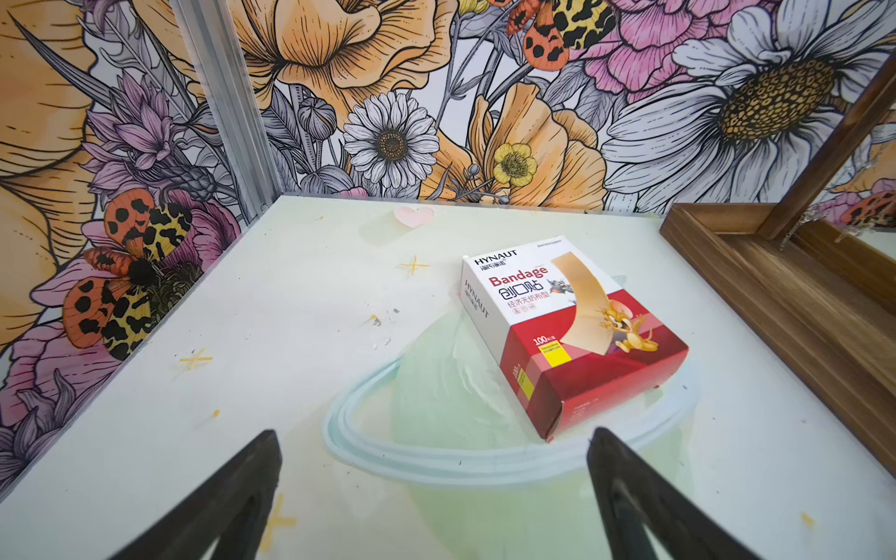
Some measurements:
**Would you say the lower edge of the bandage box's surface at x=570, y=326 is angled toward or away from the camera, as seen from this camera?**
toward

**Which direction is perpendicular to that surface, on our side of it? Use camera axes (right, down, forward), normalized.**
(0.05, -0.75, -0.66)

